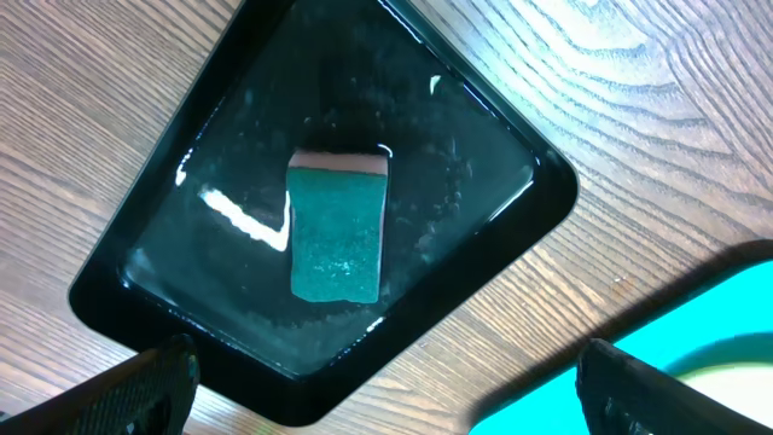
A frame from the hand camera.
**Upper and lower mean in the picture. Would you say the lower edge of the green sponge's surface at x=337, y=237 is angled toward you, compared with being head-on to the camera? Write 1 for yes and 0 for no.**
0

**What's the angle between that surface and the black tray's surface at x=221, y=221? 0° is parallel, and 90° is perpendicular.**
2 degrees.

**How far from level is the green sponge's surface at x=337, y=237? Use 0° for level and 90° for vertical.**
2 degrees.

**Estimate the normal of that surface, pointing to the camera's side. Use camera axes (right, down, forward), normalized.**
(0.02, 0.47, -0.88)

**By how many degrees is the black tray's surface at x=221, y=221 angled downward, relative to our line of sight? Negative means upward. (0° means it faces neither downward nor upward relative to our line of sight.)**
30

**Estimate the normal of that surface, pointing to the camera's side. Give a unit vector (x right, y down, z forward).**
(-0.01, 0.46, -0.89)

